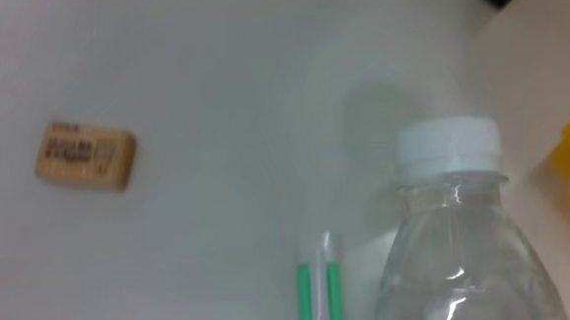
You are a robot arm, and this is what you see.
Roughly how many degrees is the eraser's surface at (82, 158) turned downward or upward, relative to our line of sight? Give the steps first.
Normal (right, down, forward): x=-0.08, y=-0.23, z=-0.97
Result: 15° upward
